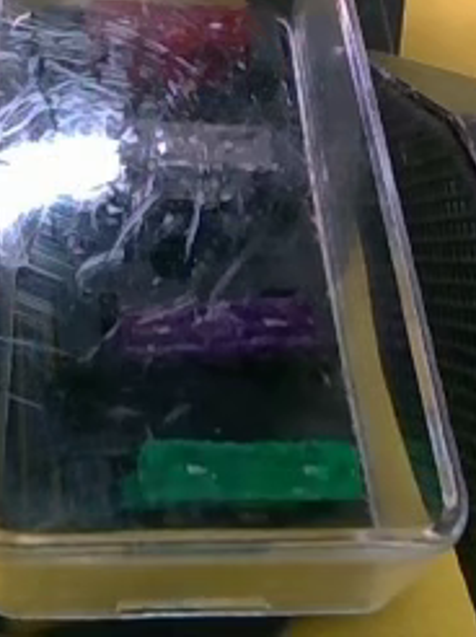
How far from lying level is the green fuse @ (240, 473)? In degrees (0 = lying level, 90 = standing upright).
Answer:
7°
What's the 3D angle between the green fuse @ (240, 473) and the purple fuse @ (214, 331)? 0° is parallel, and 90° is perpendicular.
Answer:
5°
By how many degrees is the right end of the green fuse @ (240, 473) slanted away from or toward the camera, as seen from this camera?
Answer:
Away by 6°
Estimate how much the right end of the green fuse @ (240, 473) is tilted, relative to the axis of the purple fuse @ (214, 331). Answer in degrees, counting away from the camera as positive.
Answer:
-4
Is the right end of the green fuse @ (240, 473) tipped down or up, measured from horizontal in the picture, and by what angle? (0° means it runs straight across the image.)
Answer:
Up by 2°
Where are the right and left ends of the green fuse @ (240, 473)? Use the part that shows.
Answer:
(360, 470) and (124, 477)
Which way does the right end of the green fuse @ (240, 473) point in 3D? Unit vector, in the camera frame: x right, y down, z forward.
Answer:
(0.99, -0.05, 0.11)
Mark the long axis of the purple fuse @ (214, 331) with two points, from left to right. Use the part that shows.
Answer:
(112, 339) and (318, 322)
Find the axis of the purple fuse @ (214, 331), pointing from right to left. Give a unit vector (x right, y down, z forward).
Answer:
(-0.98, 0.10, -0.19)
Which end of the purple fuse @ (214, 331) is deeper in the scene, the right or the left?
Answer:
Right
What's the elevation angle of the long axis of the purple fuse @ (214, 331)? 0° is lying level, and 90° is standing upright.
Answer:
4°
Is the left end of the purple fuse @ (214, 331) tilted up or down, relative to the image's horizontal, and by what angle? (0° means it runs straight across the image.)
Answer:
Down by 5°
